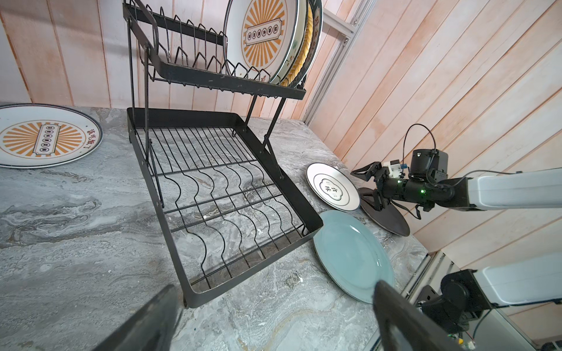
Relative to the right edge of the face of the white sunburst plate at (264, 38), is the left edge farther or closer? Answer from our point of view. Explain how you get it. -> Normal (right, down, forward): (-0.67, 0.11, -0.74)
Result: Farther.
